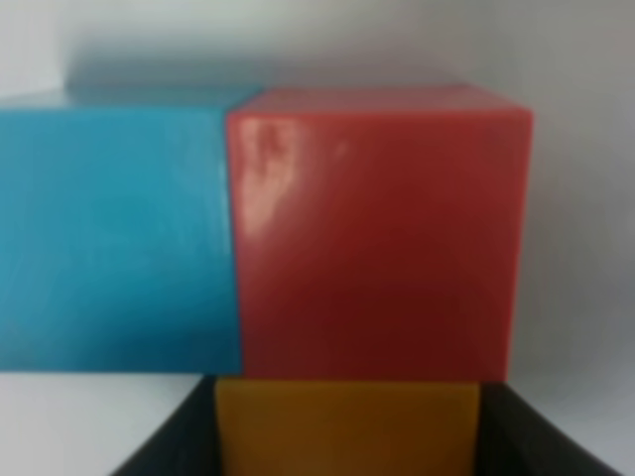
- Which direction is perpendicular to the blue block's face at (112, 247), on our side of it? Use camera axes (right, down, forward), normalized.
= (-0.06, 0.31, -0.95)
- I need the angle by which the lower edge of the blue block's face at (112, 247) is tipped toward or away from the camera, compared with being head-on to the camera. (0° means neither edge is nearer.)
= 20 degrees away from the camera
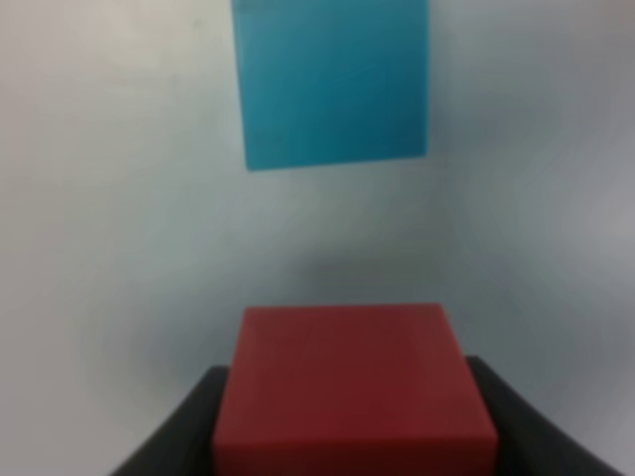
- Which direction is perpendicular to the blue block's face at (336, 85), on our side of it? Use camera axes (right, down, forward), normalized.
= (0.08, 0.26, -0.96)
